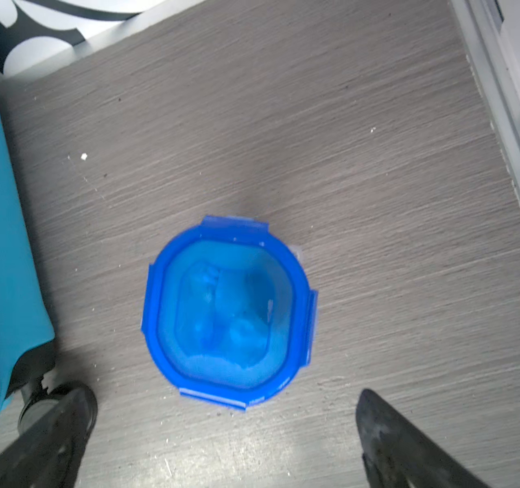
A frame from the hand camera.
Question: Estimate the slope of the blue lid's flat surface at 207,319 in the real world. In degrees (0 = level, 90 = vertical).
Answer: 4 degrees.

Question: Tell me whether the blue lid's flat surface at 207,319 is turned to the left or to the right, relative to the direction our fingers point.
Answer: Left.

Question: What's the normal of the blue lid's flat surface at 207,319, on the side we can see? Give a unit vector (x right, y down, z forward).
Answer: (0.00, -0.10, -1.00)

